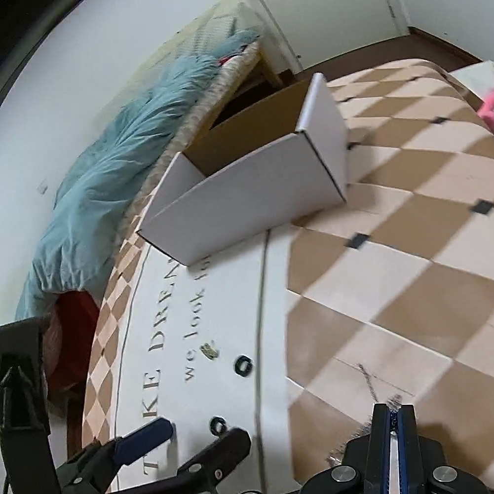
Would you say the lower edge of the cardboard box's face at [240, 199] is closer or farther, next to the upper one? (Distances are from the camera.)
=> Farther
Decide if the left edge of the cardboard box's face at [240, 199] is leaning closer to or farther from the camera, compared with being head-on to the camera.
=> Farther
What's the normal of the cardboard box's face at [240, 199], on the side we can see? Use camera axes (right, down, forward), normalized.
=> [-0.14, 0.79, -0.60]
